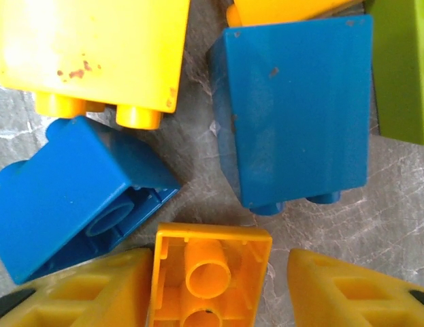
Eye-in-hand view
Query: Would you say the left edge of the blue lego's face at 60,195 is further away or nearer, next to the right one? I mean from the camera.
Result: further away
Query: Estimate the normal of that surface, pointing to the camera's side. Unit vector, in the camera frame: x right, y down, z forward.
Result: (-0.10, -0.06, -0.99)
